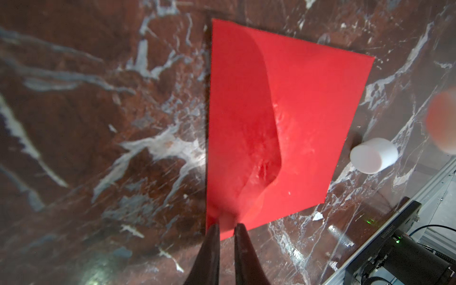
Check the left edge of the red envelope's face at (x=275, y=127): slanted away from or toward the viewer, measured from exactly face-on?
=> Toward
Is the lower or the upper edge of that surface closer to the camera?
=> Upper
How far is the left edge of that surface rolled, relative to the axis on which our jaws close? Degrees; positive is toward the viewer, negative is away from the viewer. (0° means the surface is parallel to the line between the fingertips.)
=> 25
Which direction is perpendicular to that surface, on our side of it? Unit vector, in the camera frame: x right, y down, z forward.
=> [0.42, 0.34, -0.84]
